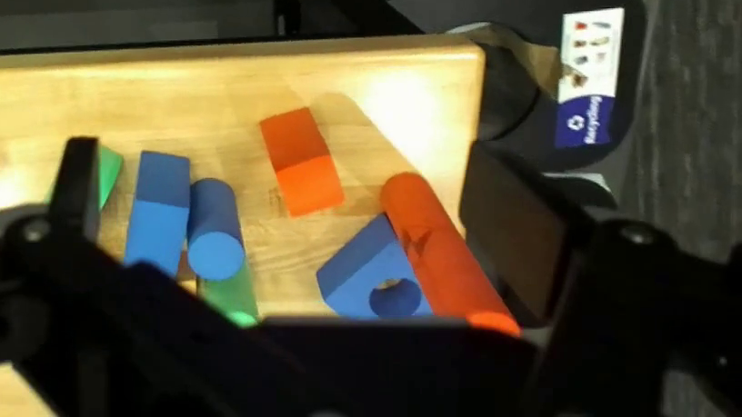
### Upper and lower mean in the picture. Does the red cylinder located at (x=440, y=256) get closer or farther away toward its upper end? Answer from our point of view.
farther away

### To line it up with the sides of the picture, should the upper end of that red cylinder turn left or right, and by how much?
turn it 32° right

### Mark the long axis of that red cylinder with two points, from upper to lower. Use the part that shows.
(x=391, y=177) and (x=495, y=345)

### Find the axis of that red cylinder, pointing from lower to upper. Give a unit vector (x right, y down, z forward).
(-0.24, -0.51, 0.83)

